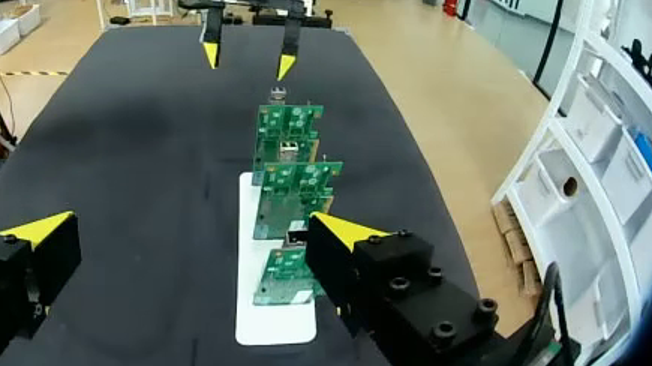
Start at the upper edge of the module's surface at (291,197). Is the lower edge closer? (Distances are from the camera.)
no
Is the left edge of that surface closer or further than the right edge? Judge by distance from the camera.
closer
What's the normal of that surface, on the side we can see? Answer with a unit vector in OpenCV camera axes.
[0.21, 0.76, -0.62]
